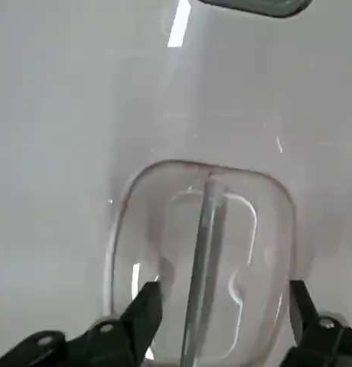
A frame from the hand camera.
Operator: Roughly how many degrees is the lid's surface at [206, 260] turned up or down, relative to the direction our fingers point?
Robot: 4 degrees down
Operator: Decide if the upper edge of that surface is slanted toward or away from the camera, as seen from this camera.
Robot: Toward
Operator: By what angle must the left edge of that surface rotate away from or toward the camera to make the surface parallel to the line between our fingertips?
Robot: Turn it 5 degrees away from the camera
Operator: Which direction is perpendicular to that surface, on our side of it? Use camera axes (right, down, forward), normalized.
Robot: x=-0.13, y=0.17, z=-0.98
